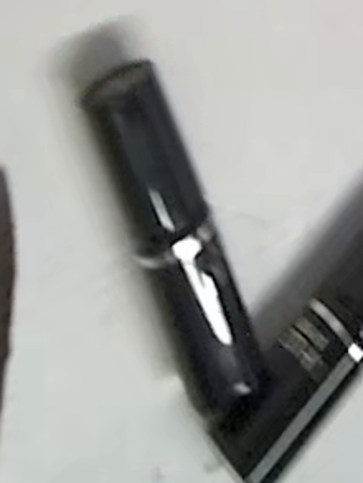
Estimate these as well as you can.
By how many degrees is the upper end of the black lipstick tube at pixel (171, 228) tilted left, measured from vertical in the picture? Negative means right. 21
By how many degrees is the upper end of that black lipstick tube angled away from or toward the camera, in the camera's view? 23° toward
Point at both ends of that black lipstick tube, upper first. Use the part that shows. (110, 69) and (238, 405)
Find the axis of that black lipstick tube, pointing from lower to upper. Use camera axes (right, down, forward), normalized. [-0.40, -0.83, -0.39]
